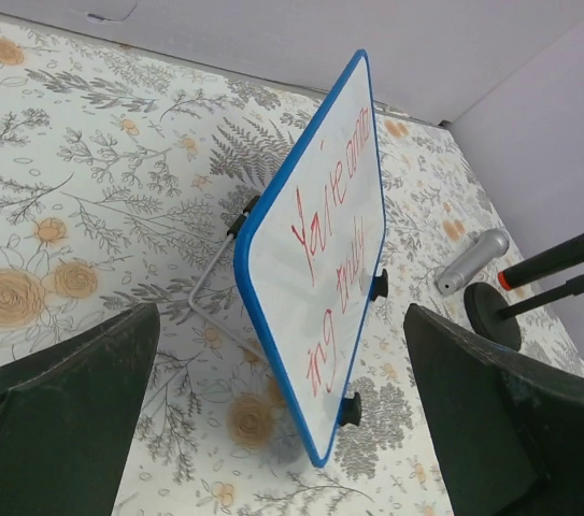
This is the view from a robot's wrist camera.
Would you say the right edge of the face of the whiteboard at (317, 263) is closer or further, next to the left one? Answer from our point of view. further
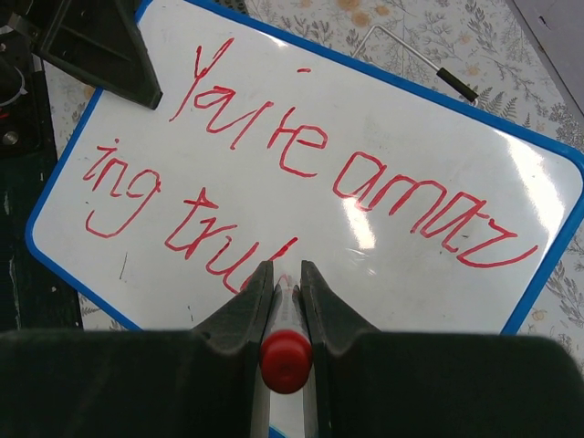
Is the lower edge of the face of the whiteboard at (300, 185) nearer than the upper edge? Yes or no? yes
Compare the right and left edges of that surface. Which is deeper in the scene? the left edge
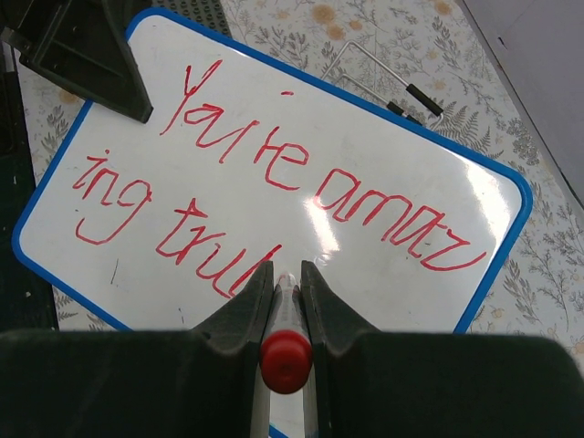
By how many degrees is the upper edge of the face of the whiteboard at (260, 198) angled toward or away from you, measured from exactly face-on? 9 degrees away from me
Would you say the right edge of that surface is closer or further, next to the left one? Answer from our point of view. closer
